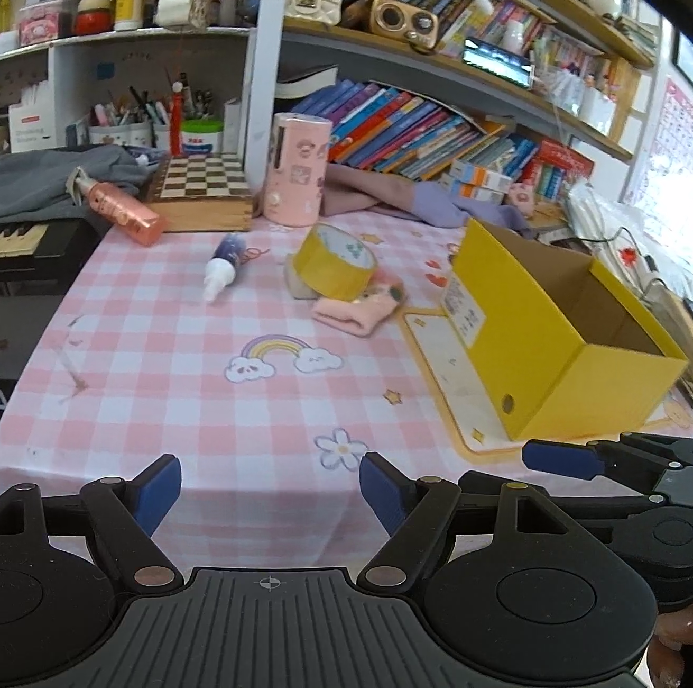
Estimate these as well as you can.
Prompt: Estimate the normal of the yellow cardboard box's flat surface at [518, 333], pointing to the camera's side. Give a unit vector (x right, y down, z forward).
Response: (-0.96, -0.07, -0.28)

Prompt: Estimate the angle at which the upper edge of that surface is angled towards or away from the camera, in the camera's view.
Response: away by 8°

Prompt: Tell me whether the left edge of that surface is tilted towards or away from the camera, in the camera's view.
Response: away

